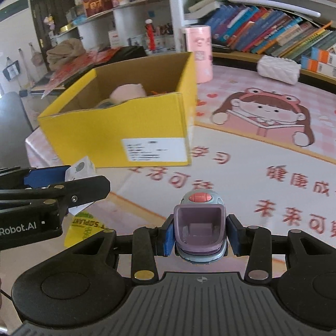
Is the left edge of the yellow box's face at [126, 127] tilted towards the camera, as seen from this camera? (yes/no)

No

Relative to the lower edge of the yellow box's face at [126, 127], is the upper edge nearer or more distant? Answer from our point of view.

Nearer

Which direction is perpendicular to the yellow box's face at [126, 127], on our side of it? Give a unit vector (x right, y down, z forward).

[-0.16, 0.74, -0.65]

